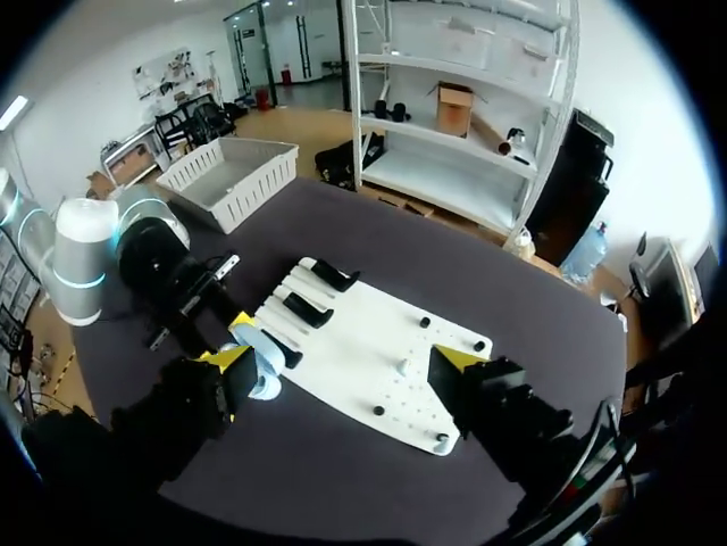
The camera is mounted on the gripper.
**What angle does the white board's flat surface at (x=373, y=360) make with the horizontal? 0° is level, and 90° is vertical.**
0°

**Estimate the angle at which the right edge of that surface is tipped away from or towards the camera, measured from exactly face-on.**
4° away from the camera

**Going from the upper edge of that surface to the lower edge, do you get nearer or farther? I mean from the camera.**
nearer

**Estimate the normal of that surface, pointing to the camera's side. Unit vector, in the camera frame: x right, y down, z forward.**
[0.02, -0.58, -0.81]

